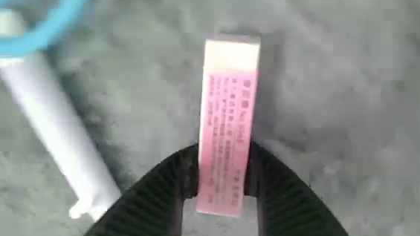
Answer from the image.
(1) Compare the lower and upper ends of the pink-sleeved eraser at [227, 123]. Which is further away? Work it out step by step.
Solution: Ends: upper [235, 35]; lower [218, 215]
Axis, lower to upper (right, down, forward): x=0.06, y=-0.89, z=-0.45
Result: The lower end
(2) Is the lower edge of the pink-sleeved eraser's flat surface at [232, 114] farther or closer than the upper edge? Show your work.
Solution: Normal (right, down, forward): x=-0.16, y=0.44, z=-0.88
Result: Farther
